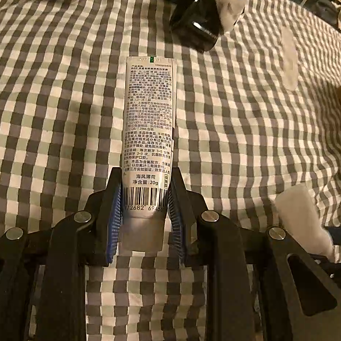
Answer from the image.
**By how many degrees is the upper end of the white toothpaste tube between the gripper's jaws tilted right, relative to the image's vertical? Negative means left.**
3

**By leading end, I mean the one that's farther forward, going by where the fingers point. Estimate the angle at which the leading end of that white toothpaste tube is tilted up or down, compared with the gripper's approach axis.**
56 deg up

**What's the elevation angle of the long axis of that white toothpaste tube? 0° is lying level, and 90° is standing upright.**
10 deg

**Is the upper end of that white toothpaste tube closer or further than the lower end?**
further

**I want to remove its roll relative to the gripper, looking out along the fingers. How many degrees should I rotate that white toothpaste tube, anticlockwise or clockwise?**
turn it 3 deg anticlockwise

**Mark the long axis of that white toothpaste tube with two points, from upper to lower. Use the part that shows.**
<151, 56> and <142, 253>

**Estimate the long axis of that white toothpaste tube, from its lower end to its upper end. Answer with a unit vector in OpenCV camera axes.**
x=0.02, y=-1.00, z=0.09

